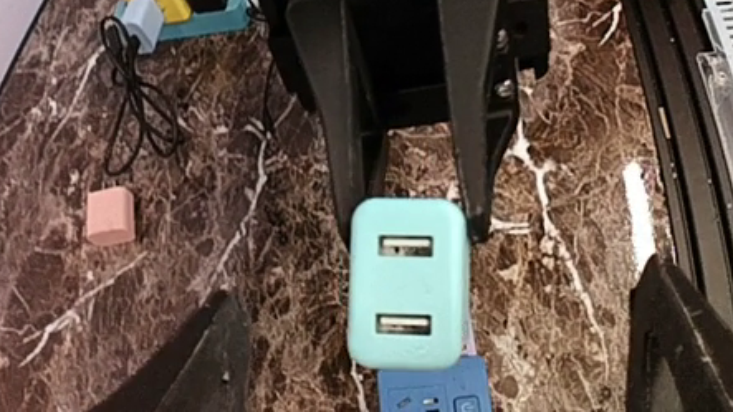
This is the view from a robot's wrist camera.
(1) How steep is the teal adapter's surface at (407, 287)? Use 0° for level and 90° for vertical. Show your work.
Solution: Normal (right, down, forward): [-0.16, -0.06, -0.98]
Up: [-0.19, -0.38, -0.90]
Result: 19 deg.
